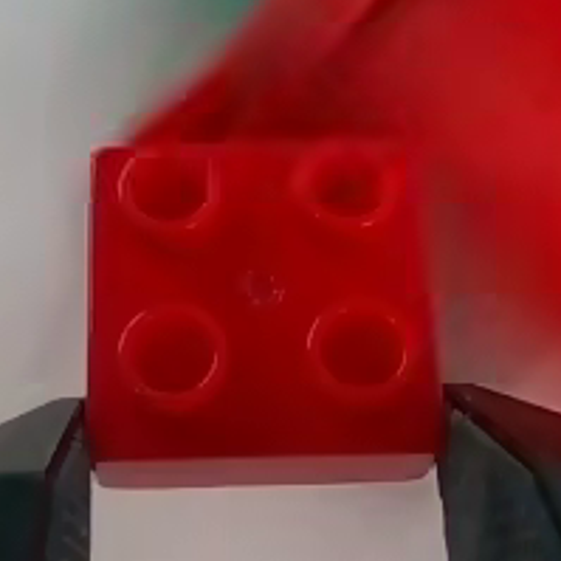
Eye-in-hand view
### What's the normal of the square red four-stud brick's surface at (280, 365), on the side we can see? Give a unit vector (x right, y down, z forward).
[0.02, -0.37, -0.93]

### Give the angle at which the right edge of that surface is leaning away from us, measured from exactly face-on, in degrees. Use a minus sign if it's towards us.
1

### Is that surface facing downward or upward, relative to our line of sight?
Up

